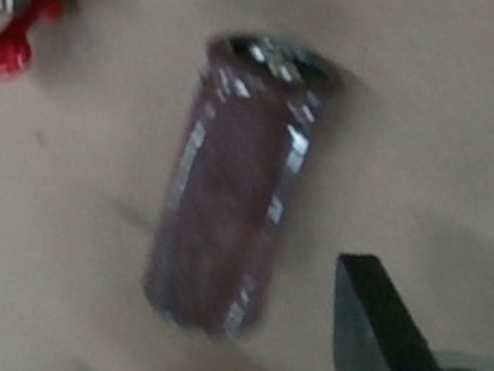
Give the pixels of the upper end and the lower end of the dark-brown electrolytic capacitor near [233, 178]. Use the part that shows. [278, 38] and [185, 327]
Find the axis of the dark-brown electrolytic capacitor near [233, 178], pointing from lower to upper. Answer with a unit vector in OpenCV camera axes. [0.30, -0.87, -0.39]
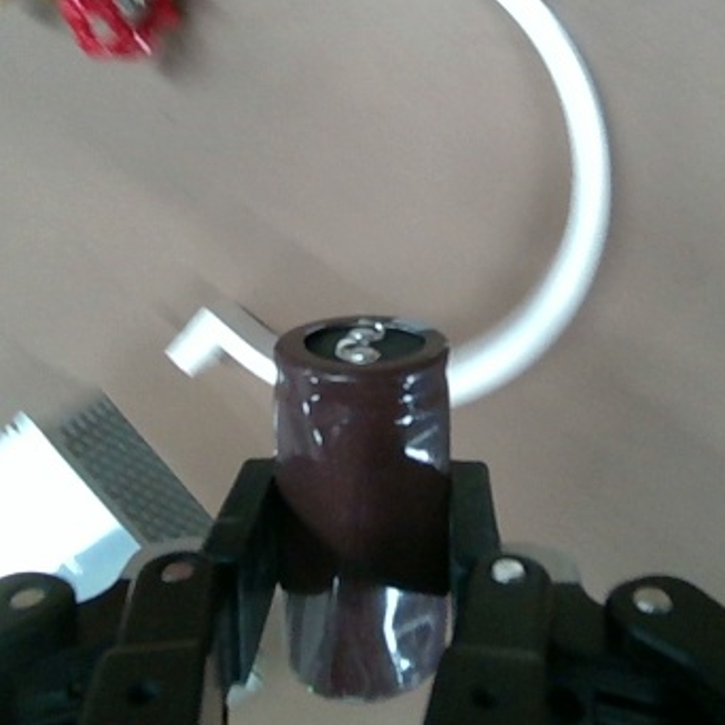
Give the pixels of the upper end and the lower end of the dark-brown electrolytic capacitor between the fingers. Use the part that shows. [365, 318] and [360, 699]
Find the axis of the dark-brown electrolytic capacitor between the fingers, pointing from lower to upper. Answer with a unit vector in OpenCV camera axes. [0.01, -0.96, -0.29]
